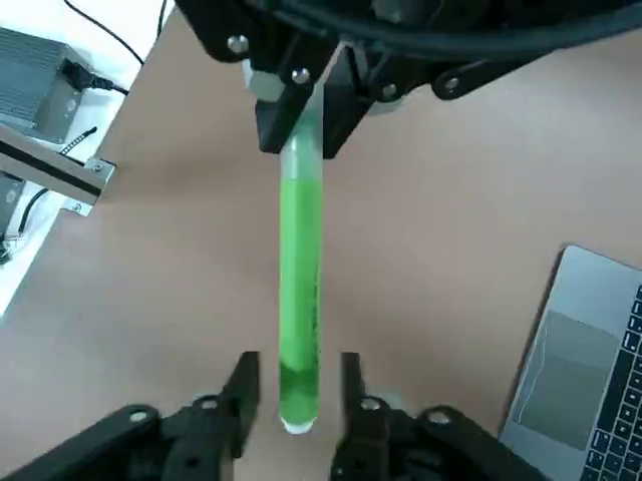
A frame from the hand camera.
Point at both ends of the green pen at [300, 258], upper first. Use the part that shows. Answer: [303, 88] and [297, 433]
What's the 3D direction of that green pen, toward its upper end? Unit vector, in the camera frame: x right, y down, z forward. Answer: [0.02, -1.00, 0.00]
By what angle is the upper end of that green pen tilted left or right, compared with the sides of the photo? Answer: 1° right
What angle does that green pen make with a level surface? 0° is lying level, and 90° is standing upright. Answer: 8°
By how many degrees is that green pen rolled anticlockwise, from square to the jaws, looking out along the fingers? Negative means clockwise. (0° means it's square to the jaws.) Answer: -1
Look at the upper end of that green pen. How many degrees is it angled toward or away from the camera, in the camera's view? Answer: 3° toward
